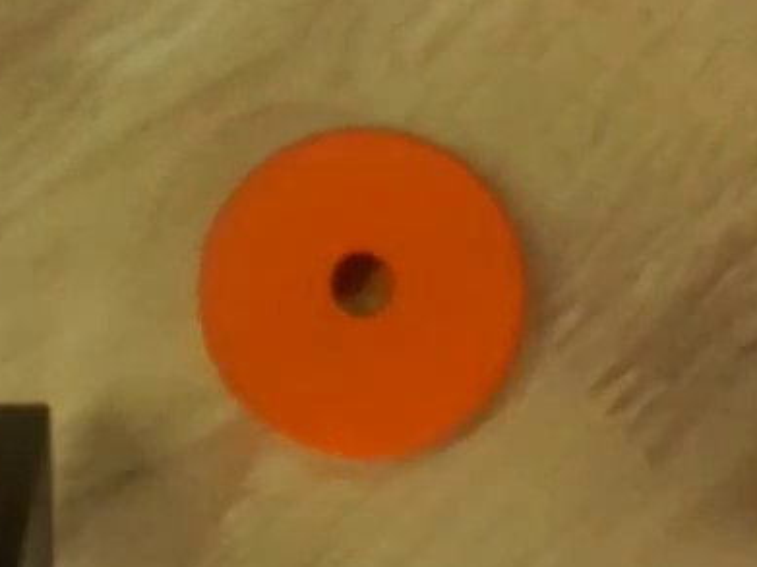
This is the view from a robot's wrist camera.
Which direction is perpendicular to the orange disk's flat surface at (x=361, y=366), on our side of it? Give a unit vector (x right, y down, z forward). [0.09, -0.02, -1.00]
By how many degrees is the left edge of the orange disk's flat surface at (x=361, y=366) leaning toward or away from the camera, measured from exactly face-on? 4° toward the camera
